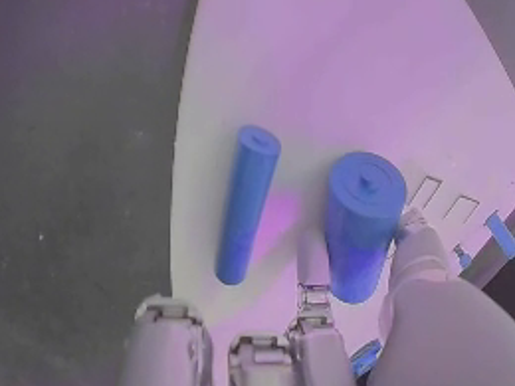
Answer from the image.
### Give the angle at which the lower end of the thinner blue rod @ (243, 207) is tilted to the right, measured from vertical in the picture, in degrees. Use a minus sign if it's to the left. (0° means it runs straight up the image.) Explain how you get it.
Ends: lower (229, 285); upper (262, 130)
Result: -12

